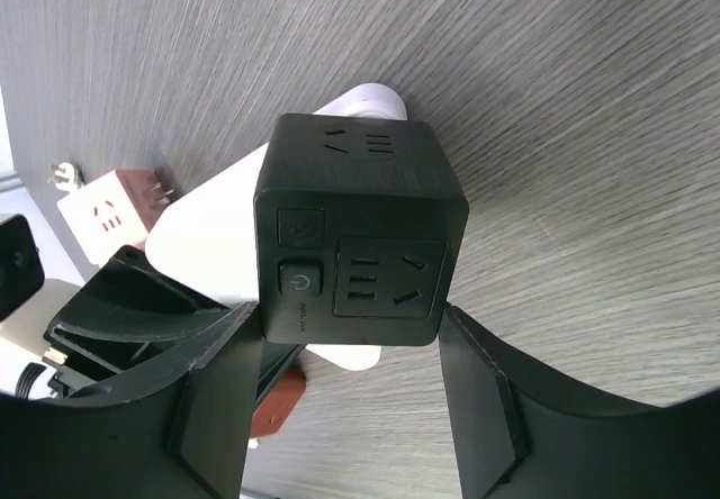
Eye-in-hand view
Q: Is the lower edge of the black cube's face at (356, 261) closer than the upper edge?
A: No
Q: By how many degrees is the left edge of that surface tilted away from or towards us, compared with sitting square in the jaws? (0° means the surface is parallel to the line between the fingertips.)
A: 0°
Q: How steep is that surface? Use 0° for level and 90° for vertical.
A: 41°
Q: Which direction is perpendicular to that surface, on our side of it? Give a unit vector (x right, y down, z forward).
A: [0.00, 0.54, -0.84]
